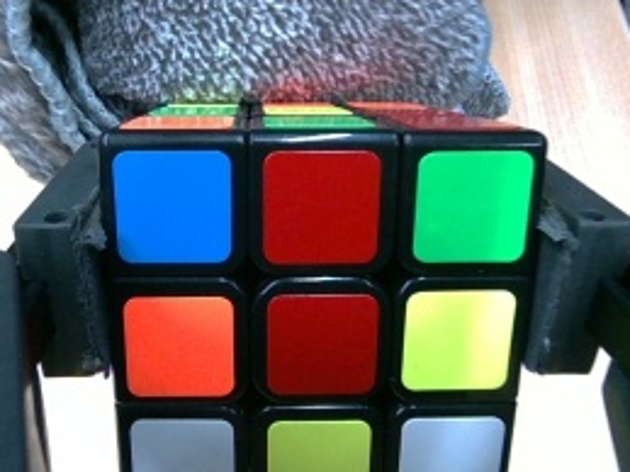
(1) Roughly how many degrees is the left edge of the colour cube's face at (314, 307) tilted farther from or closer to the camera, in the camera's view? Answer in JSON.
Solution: {"direction": "closer", "degrees": 7}
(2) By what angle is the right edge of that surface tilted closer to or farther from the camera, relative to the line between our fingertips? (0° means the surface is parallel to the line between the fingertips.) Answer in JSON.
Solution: {"direction": "farther", "degrees": 1}
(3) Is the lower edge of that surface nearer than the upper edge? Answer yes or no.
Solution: no
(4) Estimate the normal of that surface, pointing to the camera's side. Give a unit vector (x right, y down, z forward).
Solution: x=0.11, y=0.33, z=-0.94
